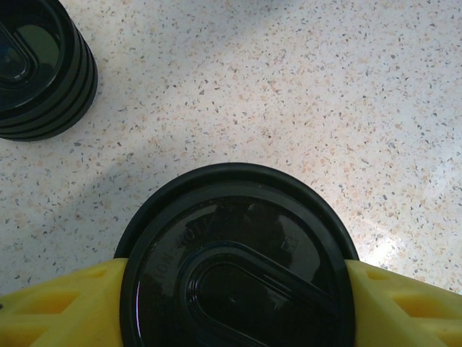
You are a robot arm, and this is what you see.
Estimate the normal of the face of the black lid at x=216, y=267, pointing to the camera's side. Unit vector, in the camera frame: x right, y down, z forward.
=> x=0.05, y=-0.23, z=-0.97
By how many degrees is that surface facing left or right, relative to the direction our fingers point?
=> Right by 6°.
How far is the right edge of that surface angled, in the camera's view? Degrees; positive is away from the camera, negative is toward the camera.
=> 0
